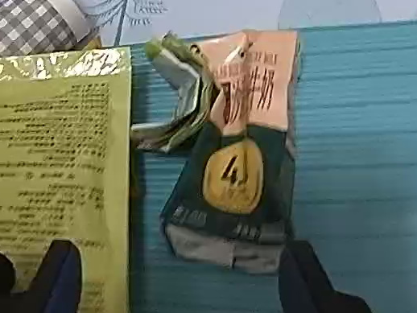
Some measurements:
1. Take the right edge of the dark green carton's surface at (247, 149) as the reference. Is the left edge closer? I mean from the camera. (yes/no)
No.
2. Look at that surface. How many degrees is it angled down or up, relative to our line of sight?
Up by 25 degrees.
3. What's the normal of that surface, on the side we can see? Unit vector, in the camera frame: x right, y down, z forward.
x=-0.26, y=-0.40, z=-0.88
